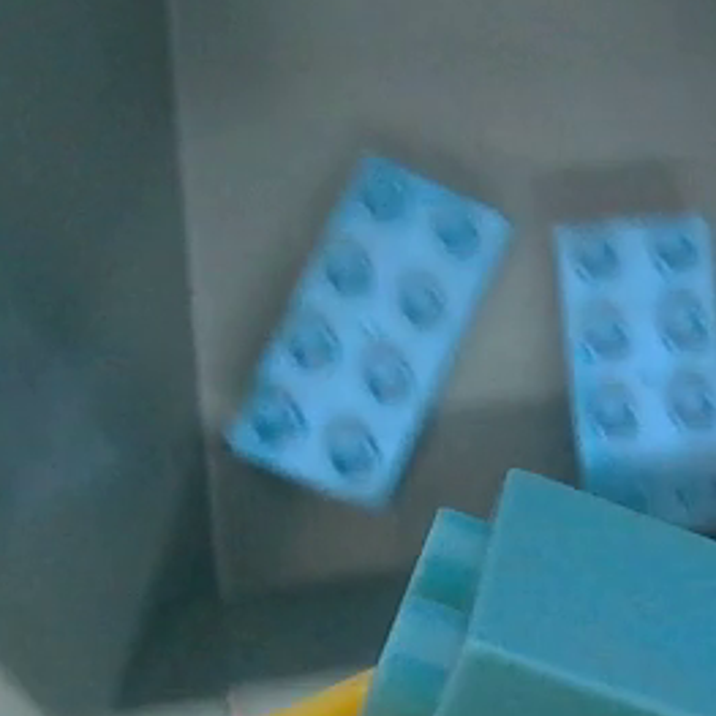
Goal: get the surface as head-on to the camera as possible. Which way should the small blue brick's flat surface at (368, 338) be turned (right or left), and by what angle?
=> Turn it 6° right.
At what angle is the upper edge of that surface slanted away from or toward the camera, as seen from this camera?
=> 4° away.
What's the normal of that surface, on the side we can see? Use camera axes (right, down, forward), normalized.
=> (-0.12, -0.05, -0.99)
